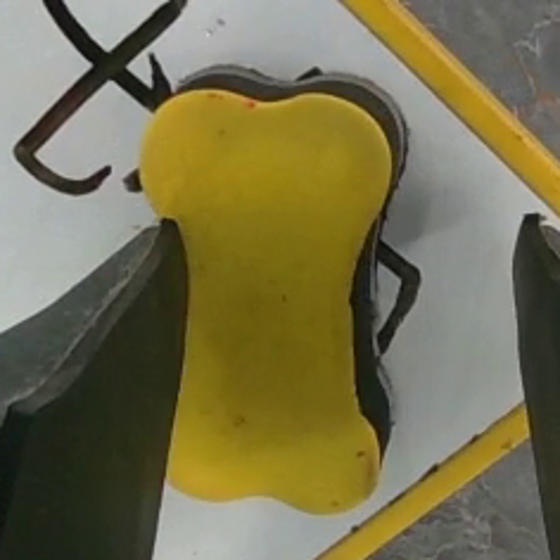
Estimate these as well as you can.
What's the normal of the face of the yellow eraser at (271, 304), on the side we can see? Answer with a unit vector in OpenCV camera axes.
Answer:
[-0.13, 0.45, -0.89]
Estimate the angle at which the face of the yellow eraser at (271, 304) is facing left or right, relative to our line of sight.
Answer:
Left by 9 deg
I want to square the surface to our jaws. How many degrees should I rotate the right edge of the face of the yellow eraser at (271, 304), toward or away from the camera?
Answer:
Turn it away from the camera by 3 deg
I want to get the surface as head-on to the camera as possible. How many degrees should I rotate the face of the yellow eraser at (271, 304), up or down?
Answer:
Turn it up by 28 deg
